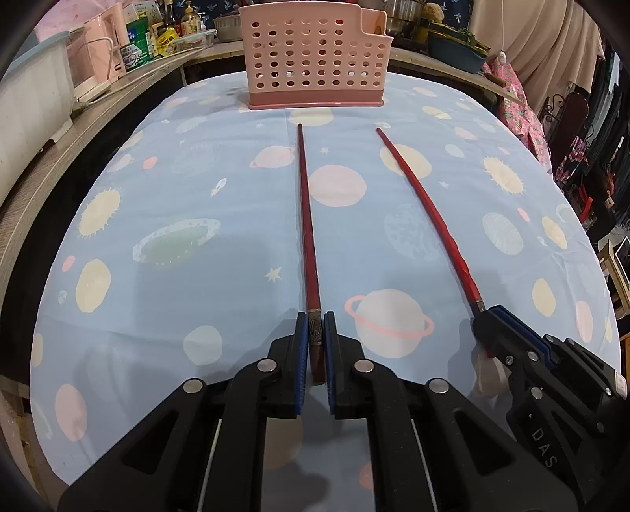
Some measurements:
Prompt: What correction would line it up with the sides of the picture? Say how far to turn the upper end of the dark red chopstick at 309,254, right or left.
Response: turn it 4° right

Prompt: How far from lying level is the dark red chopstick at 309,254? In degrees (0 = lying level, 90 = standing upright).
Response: 1°

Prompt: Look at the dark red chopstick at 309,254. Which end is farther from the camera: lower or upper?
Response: the upper end

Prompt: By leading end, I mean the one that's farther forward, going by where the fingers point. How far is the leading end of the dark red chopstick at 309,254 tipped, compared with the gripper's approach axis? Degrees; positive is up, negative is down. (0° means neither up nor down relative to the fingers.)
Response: 42

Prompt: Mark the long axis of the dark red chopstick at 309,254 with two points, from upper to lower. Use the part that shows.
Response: 299,123 and 320,384

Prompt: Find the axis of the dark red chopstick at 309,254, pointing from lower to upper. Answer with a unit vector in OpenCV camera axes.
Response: (-0.08, -0.84, 0.54)

